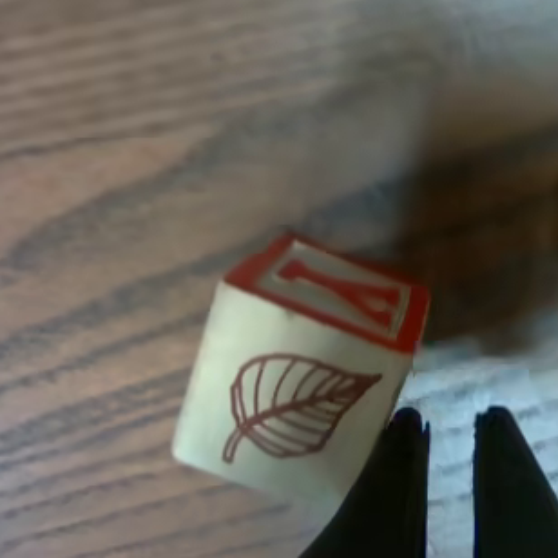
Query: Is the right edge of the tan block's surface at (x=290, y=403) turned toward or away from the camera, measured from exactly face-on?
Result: toward the camera
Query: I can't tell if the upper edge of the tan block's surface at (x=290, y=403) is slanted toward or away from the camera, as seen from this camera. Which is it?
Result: toward the camera
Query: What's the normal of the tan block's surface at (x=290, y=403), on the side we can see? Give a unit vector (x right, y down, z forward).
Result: [-0.35, 0.15, -0.92]
